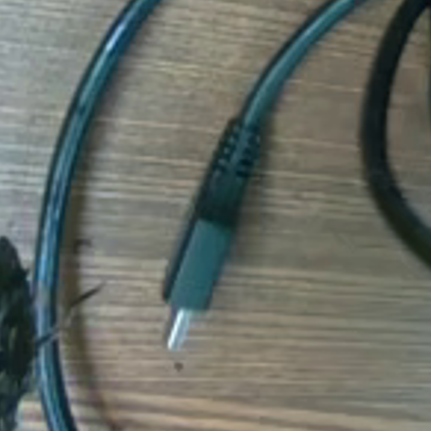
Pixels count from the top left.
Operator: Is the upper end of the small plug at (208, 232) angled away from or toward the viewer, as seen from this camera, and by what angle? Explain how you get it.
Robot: Ends: upper (245, 124); lower (168, 348)
Axis, lower to upper (right, down, forward): (0.28, -0.89, -0.36)
Result: 23 degrees toward
